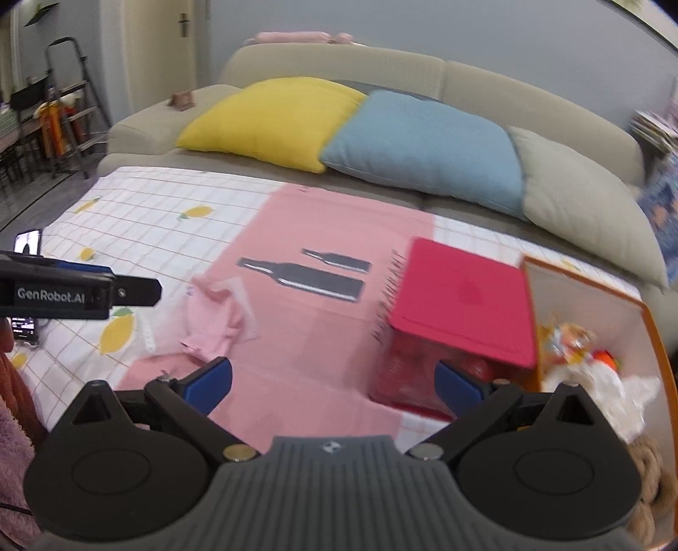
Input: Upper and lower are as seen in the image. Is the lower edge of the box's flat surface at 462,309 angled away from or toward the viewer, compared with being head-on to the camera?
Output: Toward the viewer.
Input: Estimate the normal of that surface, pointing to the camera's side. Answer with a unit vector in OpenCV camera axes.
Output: [0.06, -0.71, -0.70]
